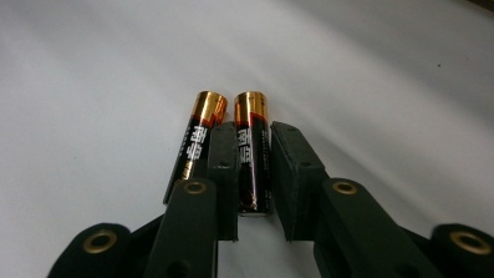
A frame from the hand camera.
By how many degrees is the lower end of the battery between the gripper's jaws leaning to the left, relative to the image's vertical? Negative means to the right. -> -4
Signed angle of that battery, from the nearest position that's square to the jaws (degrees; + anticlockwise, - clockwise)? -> 3
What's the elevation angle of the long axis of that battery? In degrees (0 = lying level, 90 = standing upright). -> 2 deg
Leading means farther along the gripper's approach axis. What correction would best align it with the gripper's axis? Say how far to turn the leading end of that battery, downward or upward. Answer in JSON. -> {"turn": "down", "degrees": 47}
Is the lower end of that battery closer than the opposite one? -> yes
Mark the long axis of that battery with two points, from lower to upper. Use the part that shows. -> (x=258, y=216) and (x=249, y=91)
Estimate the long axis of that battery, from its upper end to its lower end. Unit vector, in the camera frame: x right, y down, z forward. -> x=0.06, y=0.92, z=-0.38
